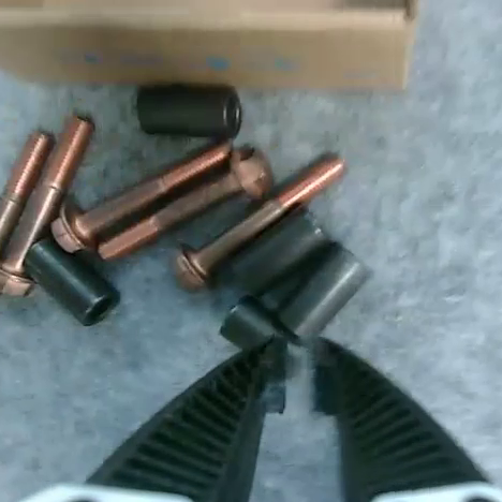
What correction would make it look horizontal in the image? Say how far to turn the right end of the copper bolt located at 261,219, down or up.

Turn it down by 36°

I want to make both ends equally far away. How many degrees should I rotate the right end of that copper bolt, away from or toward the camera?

Turn it away from the camera by 4°

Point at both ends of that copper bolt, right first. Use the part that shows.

343,160 and 177,279

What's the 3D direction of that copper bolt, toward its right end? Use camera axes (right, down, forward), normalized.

x=0.80, y=-0.58, z=-0.13

